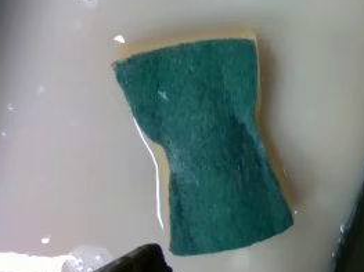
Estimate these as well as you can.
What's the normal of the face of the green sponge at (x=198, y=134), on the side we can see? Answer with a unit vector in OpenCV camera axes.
[-0.07, 0.22, -0.97]
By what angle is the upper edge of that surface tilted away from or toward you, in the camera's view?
Toward by 13°.
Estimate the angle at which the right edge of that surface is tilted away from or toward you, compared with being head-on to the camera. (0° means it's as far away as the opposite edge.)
Toward by 3°.
